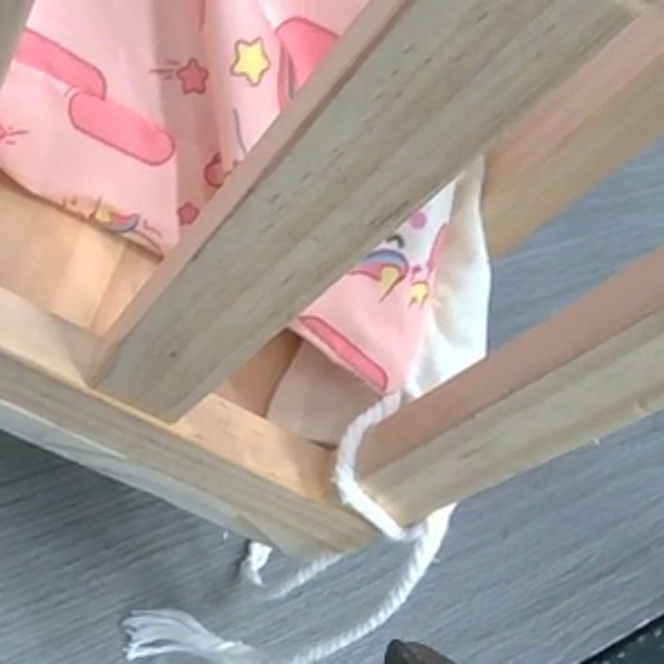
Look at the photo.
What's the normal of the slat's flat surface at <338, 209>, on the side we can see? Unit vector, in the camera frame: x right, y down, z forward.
[-0.18, 0.79, -0.58]
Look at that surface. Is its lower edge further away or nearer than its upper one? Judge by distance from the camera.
Further away.
